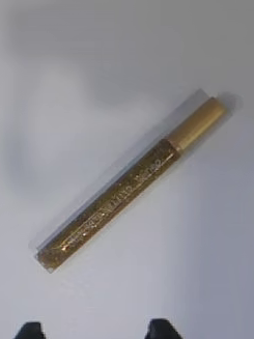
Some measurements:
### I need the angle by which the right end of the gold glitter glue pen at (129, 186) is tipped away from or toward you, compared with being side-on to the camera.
Toward by 5 deg.

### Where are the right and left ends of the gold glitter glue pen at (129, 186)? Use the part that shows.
(221, 102) and (42, 264)

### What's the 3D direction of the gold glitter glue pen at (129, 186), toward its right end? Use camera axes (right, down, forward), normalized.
[0.74, -0.67, -0.06]

